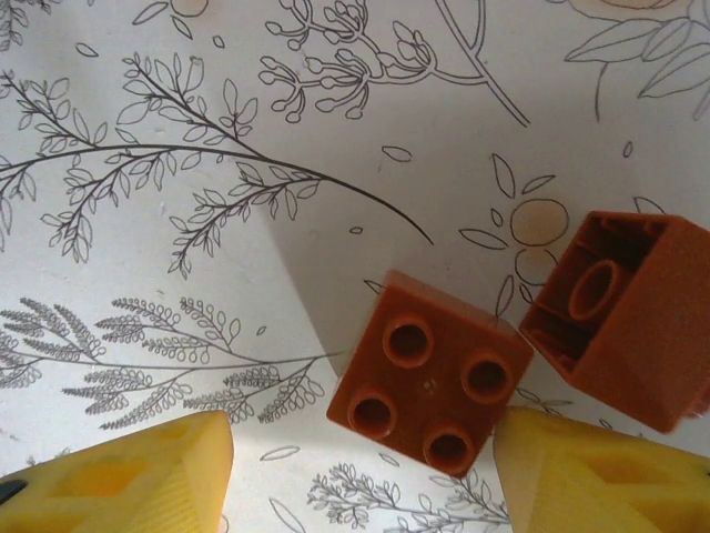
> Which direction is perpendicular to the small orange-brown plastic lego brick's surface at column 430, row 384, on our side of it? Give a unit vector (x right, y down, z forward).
[-0.17, 0.17, -0.97]
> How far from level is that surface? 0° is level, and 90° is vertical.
4 degrees
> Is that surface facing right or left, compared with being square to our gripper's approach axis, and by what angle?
10 degrees left
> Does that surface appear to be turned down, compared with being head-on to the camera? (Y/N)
Y
